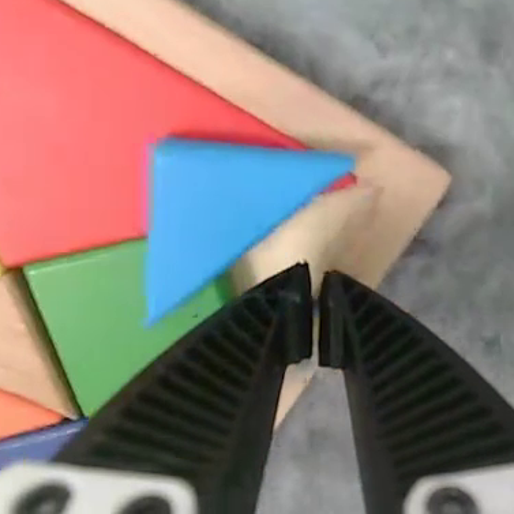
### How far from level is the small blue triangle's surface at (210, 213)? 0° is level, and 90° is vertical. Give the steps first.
Normal (right, down, forward): (-0.07, 0.47, -0.88)
Up: (-0.07, 0.40, -0.91)
Result: 5°

